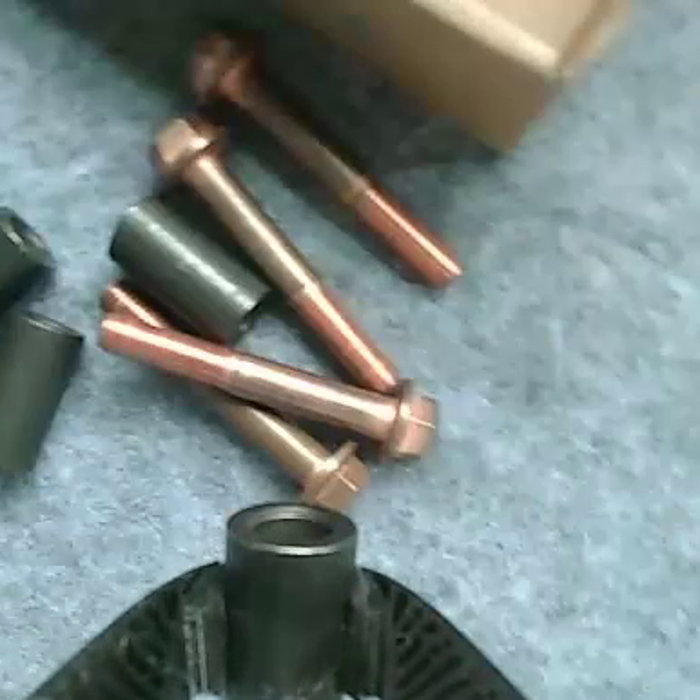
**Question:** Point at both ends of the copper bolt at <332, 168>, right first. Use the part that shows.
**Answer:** <454, 281> and <198, 44>

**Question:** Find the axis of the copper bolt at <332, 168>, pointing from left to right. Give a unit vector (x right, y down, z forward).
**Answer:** [0.75, 0.67, 0.04]

